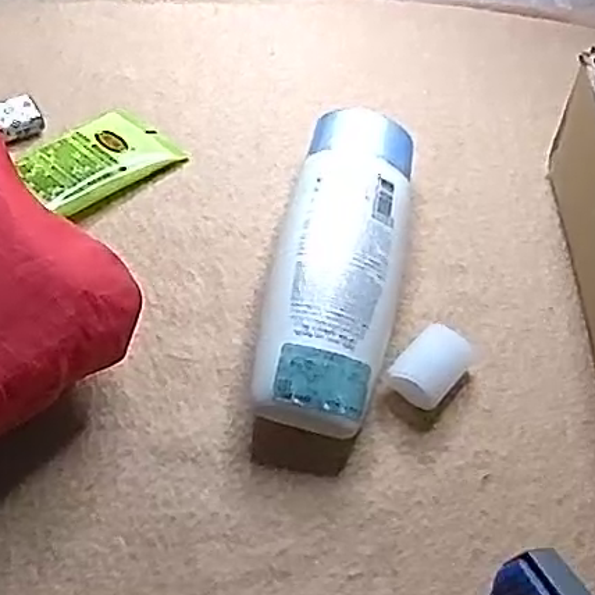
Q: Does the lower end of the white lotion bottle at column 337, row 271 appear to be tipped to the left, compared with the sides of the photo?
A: Yes
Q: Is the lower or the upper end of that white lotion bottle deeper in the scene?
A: The upper end
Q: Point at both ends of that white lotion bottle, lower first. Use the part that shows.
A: column 304, row 431 and column 365, row 109
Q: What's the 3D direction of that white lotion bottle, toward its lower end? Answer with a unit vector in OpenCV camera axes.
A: x=-0.18, y=0.79, z=-0.58
